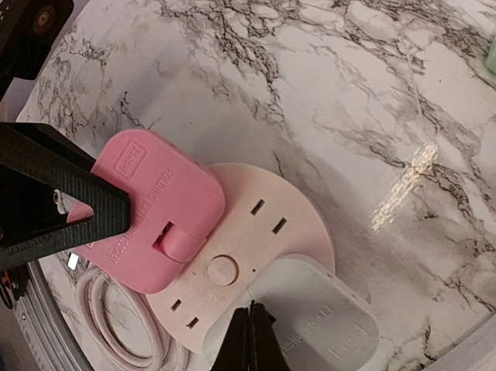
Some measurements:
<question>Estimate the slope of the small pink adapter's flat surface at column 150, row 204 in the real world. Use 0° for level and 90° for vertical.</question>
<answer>35°</answer>
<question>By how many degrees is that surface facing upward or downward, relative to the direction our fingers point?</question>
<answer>Upward by 16°</answer>
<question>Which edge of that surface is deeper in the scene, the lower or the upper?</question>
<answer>The lower edge</answer>
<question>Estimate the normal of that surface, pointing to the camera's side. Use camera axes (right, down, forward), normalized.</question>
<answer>[0.14, 0.19, -0.97]</answer>
